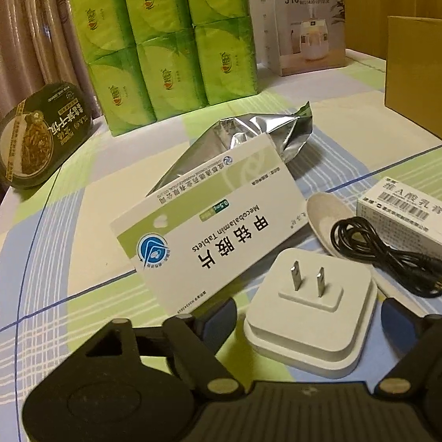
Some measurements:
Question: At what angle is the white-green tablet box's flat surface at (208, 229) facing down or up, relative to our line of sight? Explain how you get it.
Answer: Normal (right, down, forward): (0.25, -0.12, -0.96)
Result: Up by 6 deg

